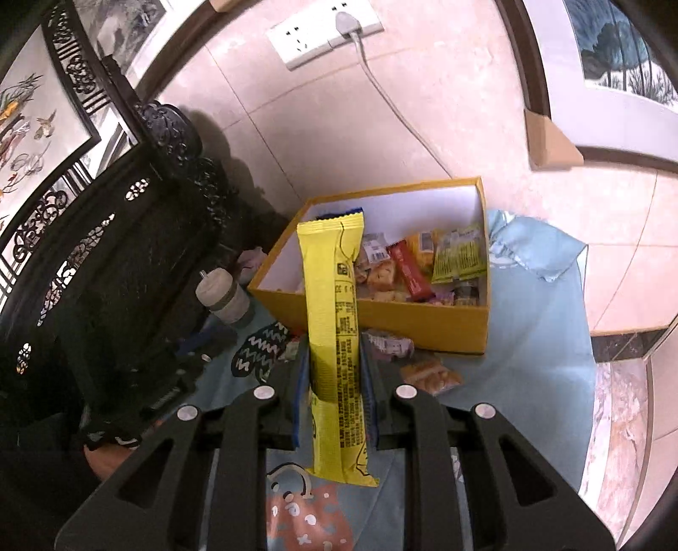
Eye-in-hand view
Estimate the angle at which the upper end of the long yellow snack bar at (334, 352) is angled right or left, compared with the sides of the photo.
3° left.
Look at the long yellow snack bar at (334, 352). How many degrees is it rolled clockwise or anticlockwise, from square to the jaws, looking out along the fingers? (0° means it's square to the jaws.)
4° anticlockwise.
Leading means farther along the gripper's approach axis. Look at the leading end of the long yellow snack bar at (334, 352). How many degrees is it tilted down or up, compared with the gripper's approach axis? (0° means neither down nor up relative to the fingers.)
65° up.
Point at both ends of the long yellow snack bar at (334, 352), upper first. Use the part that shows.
(327, 214) and (343, 488)
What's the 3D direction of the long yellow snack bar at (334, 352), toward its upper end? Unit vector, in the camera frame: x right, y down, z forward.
x=-0.06, y=-0.98, z=0.17
